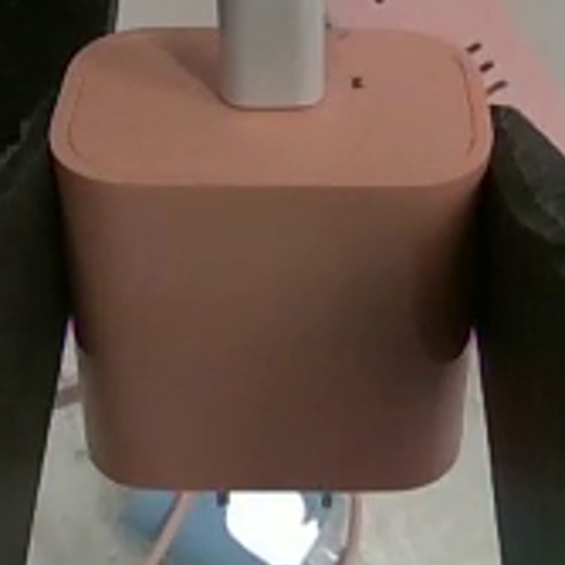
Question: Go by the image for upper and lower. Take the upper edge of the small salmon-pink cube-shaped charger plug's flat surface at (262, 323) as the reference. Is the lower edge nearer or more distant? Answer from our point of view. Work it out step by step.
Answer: Normal (right, down, forward): (0.01, 0.63, -0.77)
Result: More distant.

